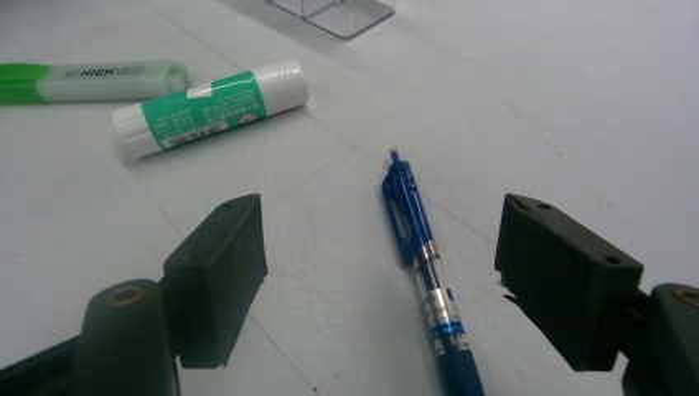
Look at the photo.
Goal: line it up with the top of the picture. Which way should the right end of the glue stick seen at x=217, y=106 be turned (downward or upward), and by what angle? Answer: Turn it 18 degrees downward.
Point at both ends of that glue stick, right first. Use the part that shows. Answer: x=304, y=78 and x=119, y=138
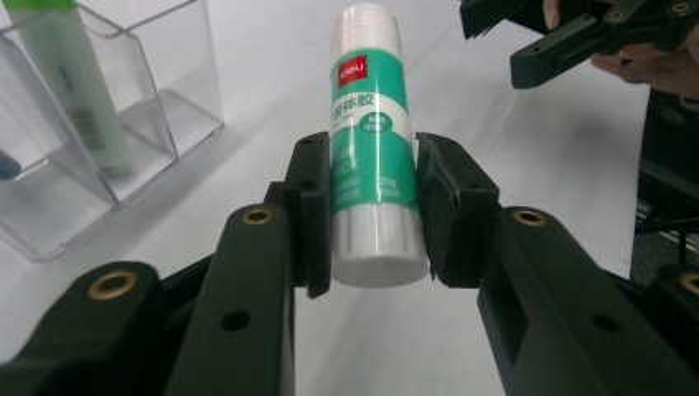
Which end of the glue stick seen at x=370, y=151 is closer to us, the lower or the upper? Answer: The lower end.
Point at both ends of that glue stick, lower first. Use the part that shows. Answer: x=377, y=287 and x=362, y=4
